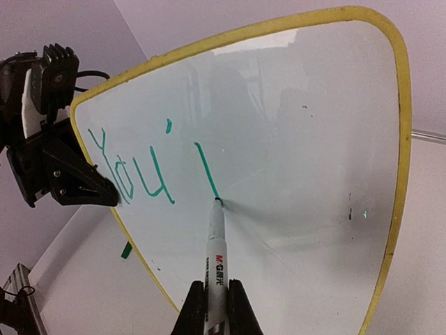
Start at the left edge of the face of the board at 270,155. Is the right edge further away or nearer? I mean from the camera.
Nearer.
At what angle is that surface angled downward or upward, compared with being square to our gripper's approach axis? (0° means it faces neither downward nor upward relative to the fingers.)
Downward by 4°.
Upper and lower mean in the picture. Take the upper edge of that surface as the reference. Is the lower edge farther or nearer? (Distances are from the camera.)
Farther.
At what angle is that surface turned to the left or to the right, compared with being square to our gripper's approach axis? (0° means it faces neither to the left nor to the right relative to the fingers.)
To the left by 24°.
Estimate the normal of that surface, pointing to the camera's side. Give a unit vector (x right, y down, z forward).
[-0.39, 0.47, -0.80]
